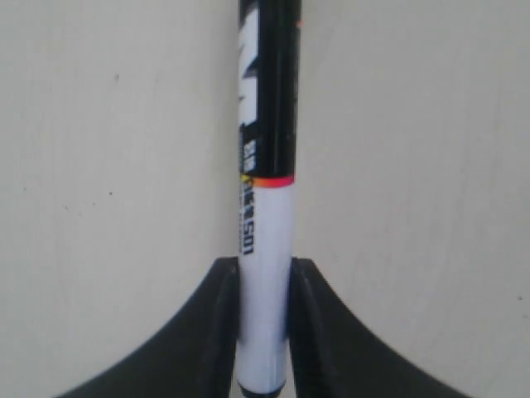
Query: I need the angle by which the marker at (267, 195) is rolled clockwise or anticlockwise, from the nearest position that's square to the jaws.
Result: clockwise by 1°
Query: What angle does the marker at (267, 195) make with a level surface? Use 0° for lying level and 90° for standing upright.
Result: 7°
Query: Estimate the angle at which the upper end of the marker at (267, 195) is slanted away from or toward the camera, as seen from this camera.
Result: toward by 20°
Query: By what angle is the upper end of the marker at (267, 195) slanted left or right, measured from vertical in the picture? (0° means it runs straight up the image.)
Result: right by 1°
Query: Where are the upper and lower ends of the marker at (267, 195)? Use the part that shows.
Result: (271, 0) and (263, 397)
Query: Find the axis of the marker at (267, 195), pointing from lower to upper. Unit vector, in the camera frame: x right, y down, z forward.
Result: x=0.02, y=-0.96, z=-0.28
